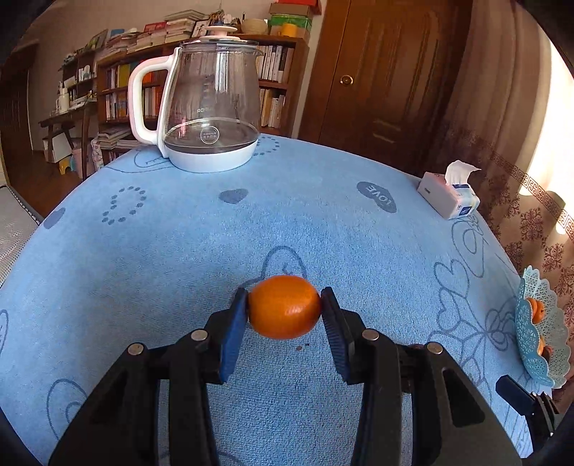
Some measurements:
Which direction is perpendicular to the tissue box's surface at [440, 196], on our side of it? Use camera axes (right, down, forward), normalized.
x=-0.93, y=0.07, z=-0.35

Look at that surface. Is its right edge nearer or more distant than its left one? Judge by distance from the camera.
Nearer

